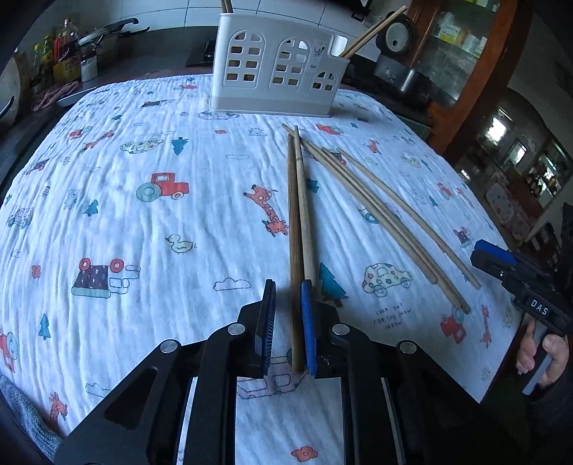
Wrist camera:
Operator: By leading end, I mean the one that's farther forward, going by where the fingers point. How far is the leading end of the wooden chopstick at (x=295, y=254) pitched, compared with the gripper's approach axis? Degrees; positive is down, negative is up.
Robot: -38
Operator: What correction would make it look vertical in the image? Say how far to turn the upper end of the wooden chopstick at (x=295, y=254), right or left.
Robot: Turn it right by 2 deg.
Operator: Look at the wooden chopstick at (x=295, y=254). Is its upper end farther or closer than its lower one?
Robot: Farther.
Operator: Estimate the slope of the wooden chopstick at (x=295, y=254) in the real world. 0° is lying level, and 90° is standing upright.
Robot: 1 deg.
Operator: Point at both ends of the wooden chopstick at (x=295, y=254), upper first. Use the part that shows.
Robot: (x=290, y=134) and (x=298, y=372)
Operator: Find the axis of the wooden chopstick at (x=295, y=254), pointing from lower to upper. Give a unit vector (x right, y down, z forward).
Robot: (-0.01, -0.81, 0.59)
